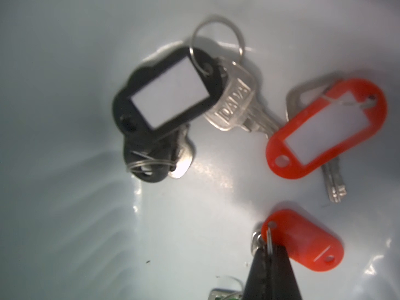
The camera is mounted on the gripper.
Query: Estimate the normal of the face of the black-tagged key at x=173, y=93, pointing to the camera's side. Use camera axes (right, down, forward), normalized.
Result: (-0.26, 0.40, -0.88)
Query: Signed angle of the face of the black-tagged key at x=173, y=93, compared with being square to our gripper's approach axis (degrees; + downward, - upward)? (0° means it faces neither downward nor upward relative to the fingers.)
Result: 0
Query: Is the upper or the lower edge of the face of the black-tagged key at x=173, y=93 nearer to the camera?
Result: upper
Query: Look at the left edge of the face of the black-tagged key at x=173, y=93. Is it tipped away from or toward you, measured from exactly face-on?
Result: away
